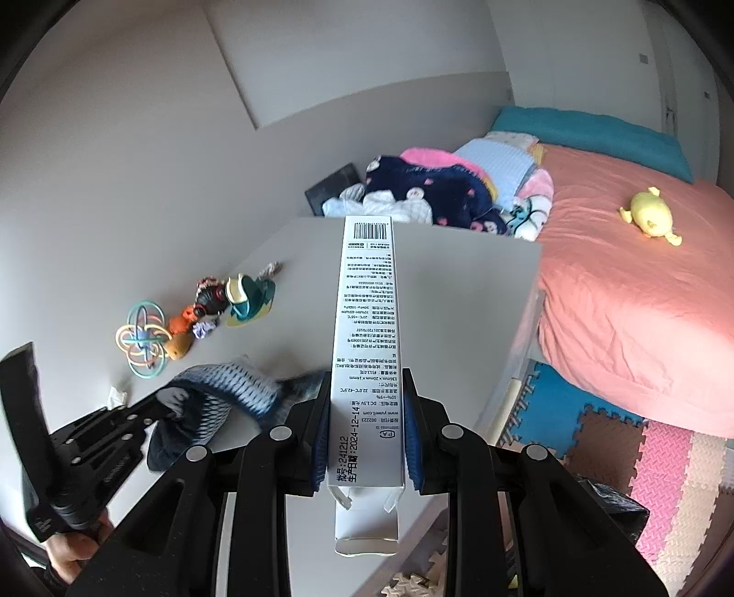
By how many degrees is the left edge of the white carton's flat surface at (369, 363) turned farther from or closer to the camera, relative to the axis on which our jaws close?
0°
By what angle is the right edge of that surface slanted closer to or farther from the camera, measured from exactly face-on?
1° farther from the camera
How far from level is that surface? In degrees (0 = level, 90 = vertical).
21°
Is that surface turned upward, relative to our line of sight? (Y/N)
Y
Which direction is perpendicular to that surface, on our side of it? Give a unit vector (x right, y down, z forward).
(0.01, -0.57, -0.82)
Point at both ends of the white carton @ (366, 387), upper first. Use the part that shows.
(365, 216) and (368, 555)
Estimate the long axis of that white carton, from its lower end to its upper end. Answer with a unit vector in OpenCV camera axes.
(-0.01, -0.83, 0.55)
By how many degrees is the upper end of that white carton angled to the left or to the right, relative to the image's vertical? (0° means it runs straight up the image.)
1° to the left
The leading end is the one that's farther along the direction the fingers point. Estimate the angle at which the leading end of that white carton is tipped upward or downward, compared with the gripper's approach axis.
44° upward
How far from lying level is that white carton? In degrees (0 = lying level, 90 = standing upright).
14°
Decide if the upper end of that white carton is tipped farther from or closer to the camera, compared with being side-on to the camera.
farther from the camera
